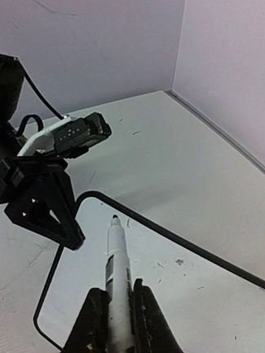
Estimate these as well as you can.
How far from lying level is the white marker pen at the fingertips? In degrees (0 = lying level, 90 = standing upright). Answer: 23°
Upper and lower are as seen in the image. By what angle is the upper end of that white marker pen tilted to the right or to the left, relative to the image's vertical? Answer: 1° to the left
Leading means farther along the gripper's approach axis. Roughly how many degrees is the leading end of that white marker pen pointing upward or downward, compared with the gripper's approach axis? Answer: 7° downward
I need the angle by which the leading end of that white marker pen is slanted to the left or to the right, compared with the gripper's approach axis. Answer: 0°
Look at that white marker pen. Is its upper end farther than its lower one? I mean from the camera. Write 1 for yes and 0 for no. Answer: 1
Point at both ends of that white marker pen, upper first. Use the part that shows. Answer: (118, 215) and (121, 352)
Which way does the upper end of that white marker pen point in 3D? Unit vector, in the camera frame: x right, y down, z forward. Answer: [-0.06, -0.38, 0.92]
